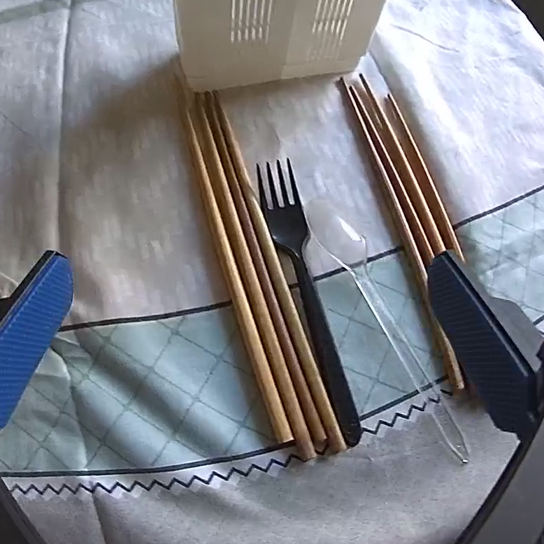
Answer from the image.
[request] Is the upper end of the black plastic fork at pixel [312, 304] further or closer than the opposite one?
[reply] Further.
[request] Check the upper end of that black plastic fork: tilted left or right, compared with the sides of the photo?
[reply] Left.
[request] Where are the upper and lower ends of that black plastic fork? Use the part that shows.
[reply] [267, 162] and [355, 445]
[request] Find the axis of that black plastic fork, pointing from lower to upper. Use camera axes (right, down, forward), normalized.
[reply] (-0.26, -0.93, 0.25)
